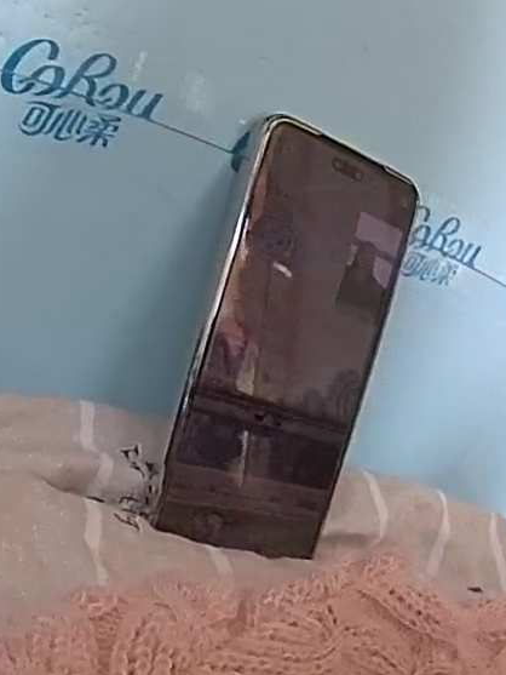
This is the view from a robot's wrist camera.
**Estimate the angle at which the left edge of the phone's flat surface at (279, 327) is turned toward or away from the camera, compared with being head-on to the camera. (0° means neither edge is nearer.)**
35 degrees toward

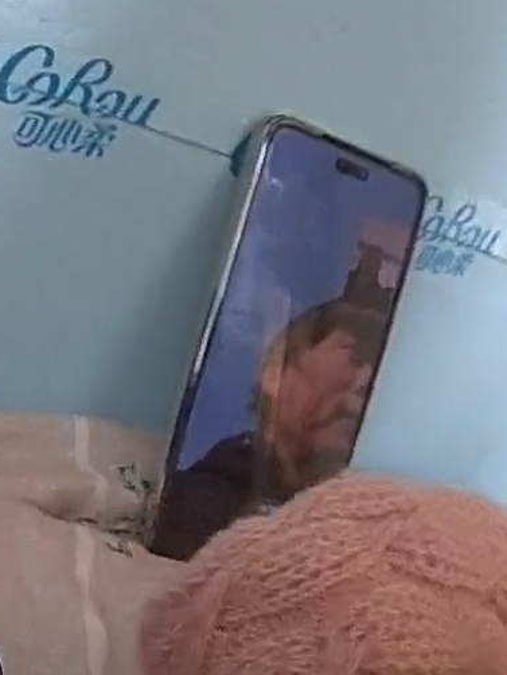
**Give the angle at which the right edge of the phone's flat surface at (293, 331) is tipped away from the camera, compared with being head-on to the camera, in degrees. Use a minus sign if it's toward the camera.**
34

